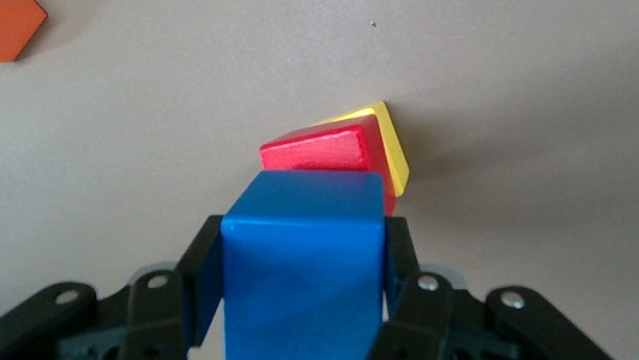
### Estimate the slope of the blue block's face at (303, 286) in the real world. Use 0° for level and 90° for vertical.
9 degrees

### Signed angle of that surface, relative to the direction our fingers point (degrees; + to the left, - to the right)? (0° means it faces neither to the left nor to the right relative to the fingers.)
5

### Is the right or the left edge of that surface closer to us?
Right

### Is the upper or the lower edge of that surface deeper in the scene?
Lower

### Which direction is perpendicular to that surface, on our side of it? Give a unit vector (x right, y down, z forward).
(-0.12, 0.27, -0.96)

